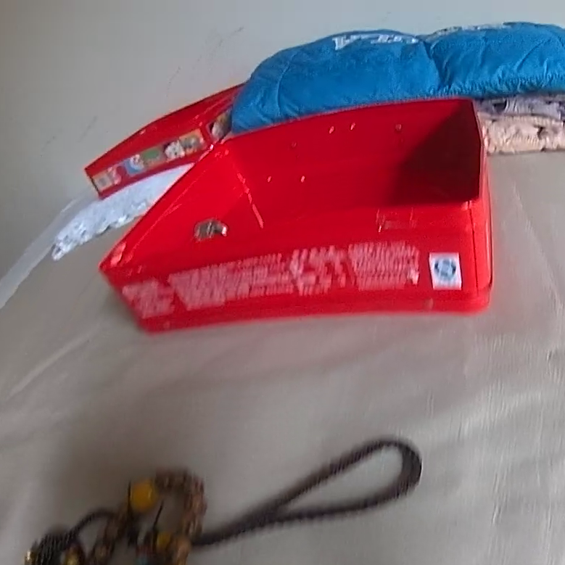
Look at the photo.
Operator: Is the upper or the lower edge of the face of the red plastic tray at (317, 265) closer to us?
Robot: Upper.
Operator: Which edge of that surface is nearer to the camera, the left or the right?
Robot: Right.
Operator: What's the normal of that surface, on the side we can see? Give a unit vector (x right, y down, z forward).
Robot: (-0.30, 0.61, -0.74)
